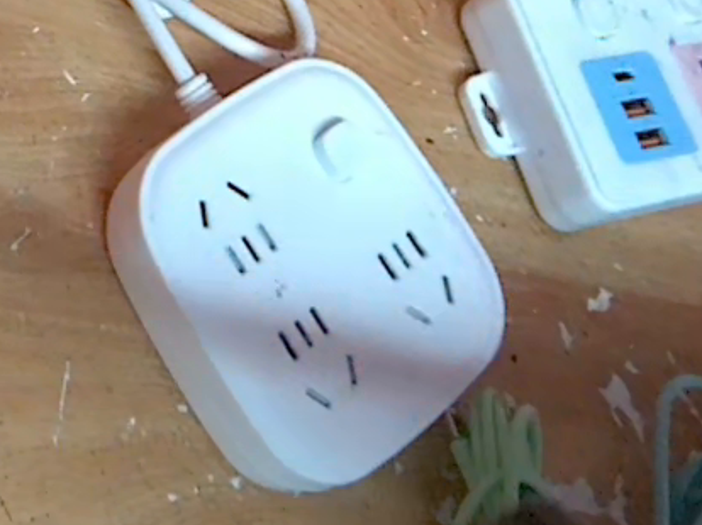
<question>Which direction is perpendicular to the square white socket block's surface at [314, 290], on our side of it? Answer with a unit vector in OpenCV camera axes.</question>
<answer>(0.53, -0.23, -0.82)</answer>
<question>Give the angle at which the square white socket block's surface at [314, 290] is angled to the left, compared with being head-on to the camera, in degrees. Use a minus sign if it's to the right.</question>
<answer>-31</answer>
